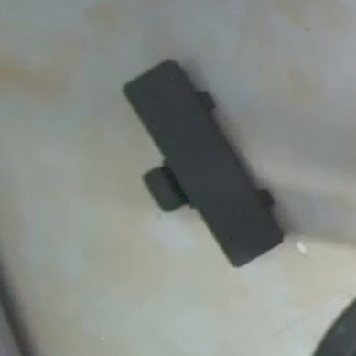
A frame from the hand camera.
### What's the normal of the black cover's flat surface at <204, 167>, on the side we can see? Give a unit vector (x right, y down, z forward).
x=-0.71, y=0.17, z=-0.68

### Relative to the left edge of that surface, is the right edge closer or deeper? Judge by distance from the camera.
Closer

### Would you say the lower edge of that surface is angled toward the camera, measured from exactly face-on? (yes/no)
No

